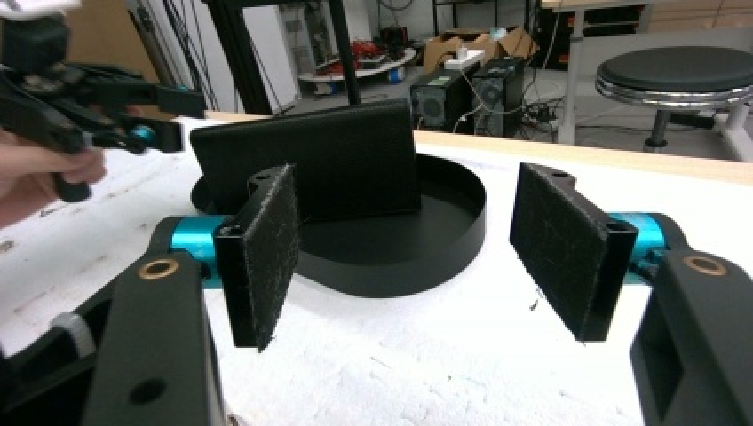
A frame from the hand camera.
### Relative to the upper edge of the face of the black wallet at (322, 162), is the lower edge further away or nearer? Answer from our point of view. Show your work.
Normal (right, down, forward): (-0.10, 0.47, -0.88)
Result: Further away

